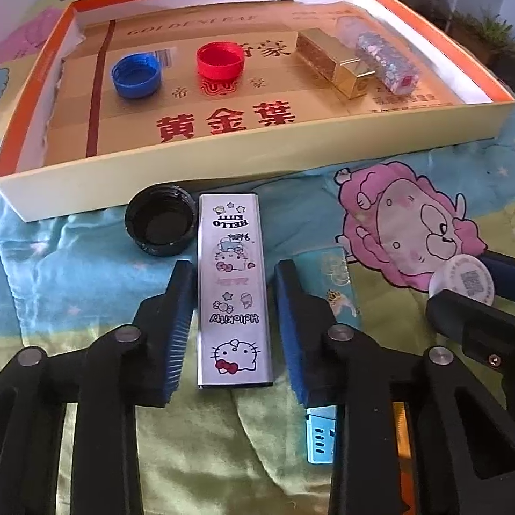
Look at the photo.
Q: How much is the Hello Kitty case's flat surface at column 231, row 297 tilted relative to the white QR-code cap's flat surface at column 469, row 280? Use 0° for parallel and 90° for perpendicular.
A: 1 degree.
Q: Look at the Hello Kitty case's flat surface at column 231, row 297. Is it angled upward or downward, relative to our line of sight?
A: Upward.
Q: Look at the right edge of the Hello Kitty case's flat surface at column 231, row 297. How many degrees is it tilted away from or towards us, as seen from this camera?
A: 0 degrees.
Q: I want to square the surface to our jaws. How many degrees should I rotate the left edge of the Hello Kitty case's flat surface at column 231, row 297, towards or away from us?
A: 0 degrees.
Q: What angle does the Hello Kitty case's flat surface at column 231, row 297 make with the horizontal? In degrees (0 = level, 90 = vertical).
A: 3 degrees.
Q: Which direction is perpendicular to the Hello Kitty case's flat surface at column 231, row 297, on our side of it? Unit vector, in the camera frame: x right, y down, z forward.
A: x=0.07, y=-0.39, z=-0.92
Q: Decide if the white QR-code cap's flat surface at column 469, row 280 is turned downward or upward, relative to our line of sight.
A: Upward.
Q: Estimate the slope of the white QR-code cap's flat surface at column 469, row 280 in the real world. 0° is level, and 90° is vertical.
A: 1 degree.
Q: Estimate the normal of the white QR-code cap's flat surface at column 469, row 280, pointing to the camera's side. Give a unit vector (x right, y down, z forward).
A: x=0.06, y=-0.41, z=-0.91
